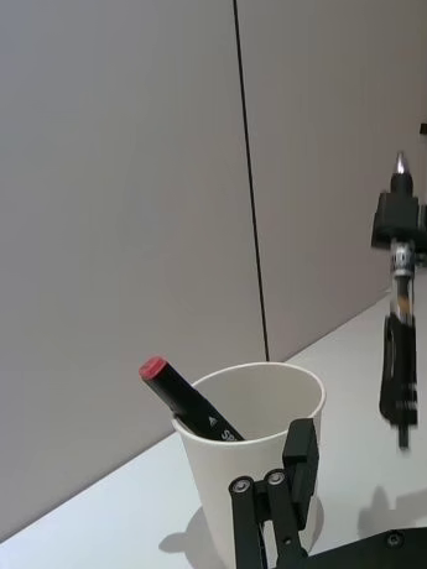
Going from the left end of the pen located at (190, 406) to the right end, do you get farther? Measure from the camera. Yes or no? Yes
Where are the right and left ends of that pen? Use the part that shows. (235, 447) and (145, 363)
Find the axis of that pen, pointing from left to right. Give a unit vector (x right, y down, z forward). x=0.62, y=0.74, z=0.27
